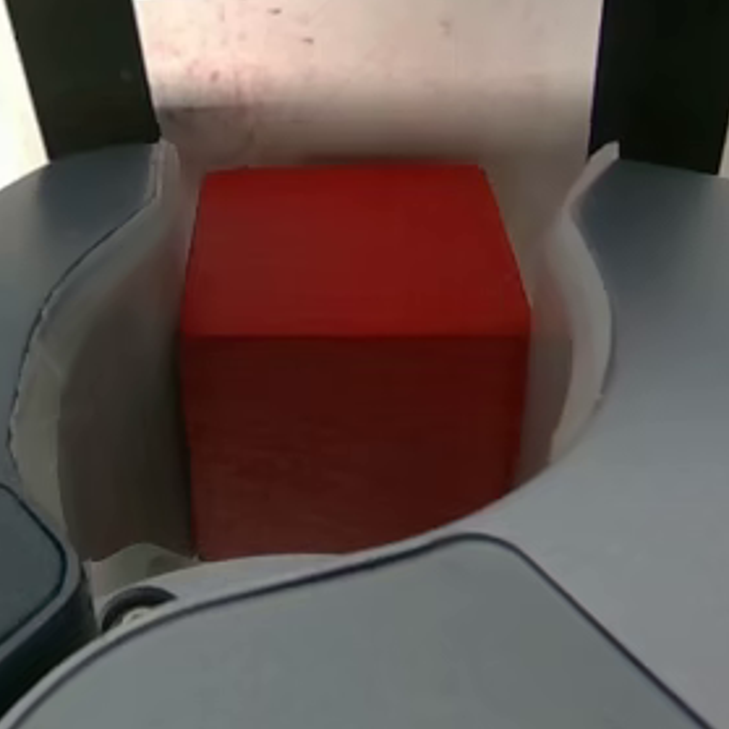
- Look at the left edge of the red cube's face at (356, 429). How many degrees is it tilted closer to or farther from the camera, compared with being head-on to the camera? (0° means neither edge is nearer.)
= 0°.
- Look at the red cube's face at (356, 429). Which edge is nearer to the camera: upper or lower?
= Upper.
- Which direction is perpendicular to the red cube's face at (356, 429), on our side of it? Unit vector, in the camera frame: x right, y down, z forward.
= x=0.01, y=0.56, z=-0.83
